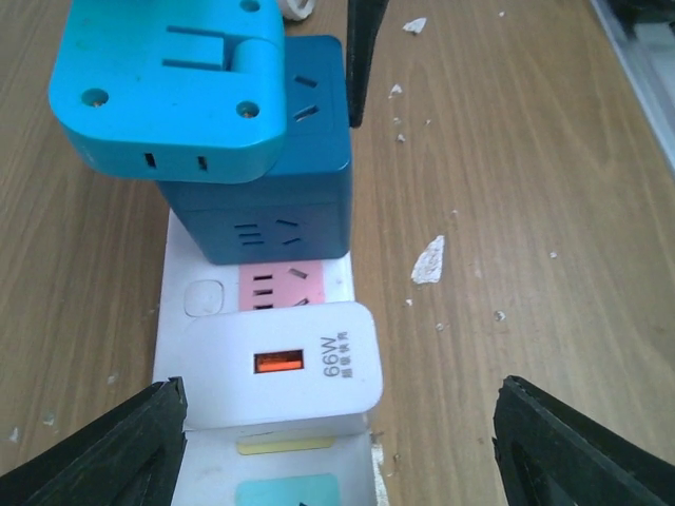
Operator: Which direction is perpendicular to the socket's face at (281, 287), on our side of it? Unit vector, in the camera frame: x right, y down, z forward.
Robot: [-0.05, -0.44, -0.90]
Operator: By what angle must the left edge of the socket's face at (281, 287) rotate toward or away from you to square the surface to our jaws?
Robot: Turn it 2 deg toward me.
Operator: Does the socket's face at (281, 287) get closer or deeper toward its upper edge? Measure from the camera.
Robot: Deeper.
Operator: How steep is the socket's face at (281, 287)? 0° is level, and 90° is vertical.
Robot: 1 deg.
